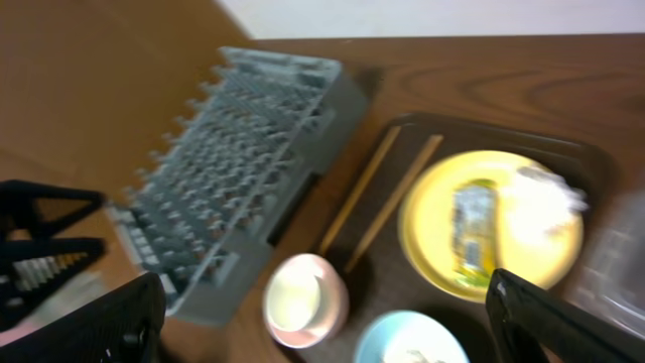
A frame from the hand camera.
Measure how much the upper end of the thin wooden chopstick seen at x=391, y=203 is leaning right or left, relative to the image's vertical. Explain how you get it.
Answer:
Ends: upper x=439, y=134; lower x=345, y=271
Result: 34° right
